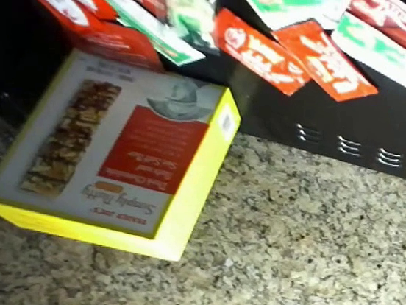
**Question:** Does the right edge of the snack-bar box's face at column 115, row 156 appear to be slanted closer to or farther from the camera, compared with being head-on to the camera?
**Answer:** Closer.

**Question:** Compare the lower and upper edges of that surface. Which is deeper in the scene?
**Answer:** Upper.

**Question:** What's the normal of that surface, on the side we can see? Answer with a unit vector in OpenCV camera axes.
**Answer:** (-0.25, -0.54, -0.81)

